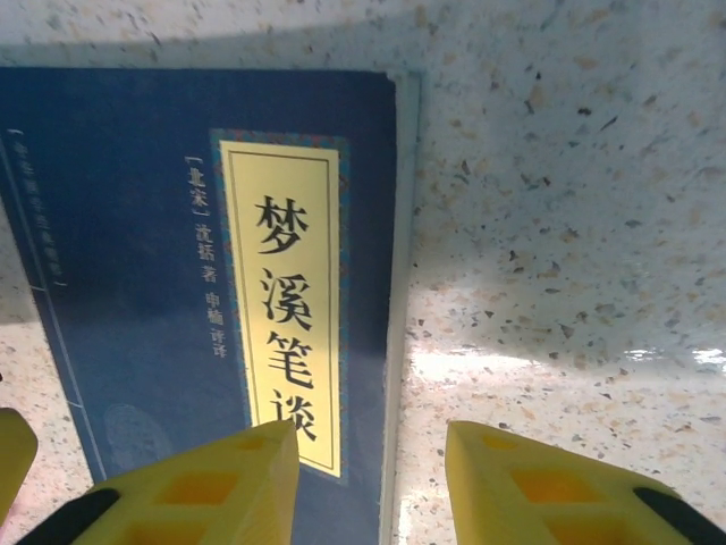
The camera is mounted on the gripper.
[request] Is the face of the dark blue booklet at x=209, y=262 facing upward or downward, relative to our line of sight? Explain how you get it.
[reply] Normal (right, down, forward): x=-0.34, y=0.40, z=-0.85
Result: Down.
